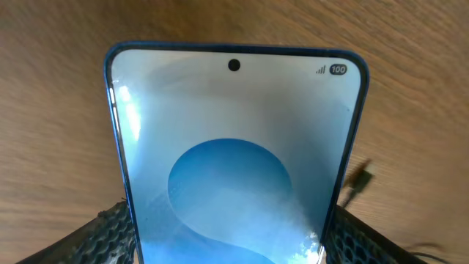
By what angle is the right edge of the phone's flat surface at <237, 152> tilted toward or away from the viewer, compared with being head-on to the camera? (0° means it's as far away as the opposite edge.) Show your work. Normal (right, down, forward): (-0.01, 0.39, -0.92)
Result: 0°
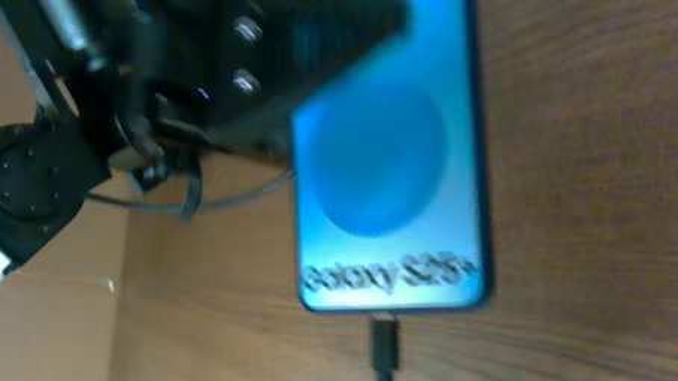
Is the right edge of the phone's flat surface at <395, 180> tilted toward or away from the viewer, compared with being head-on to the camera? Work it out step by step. Normal (right, down, forward): (-0.55, -0.16, -0.82)
Result: Toward
